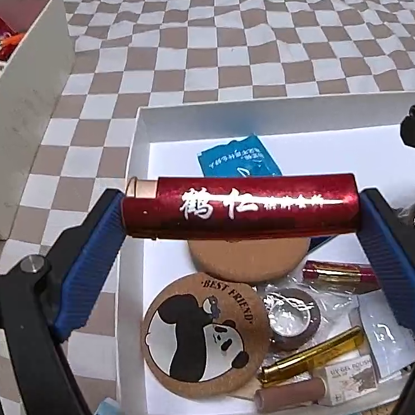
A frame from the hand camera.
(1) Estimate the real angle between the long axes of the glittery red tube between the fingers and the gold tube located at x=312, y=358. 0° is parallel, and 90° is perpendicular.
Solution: 19°.
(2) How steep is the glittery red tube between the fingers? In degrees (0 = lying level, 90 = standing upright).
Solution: 1°.
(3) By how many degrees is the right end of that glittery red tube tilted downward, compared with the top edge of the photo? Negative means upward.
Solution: -2
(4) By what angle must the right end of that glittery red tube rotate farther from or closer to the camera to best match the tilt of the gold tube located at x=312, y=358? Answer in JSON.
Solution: {"turn": "farther", "degrees": 11}
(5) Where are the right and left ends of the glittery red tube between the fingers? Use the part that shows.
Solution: x=360, y=202 and x=121, y=210
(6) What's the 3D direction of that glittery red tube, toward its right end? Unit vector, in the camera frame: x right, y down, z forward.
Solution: (1.00, -0.02, -0.08)
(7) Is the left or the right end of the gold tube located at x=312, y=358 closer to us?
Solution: The left end.
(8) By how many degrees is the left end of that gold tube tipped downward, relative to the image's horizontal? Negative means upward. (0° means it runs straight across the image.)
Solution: 25
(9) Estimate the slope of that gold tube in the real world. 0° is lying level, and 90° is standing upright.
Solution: 3°.
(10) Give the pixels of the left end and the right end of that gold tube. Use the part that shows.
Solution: x=258, y=380 and x=364, y=331
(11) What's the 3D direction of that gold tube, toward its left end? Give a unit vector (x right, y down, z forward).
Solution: (-0.95, 0.27, -0.12)
